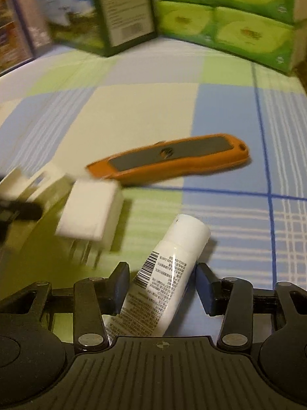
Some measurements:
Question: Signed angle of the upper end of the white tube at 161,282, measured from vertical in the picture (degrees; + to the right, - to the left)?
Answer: 27

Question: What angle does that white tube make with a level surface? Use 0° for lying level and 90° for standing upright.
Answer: 1°

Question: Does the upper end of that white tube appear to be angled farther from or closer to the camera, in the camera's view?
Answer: farther

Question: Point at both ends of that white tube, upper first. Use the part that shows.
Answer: 193,217 and 127,346

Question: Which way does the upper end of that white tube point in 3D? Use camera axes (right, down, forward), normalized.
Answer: x=0.46, y=-0.79, z=0.40

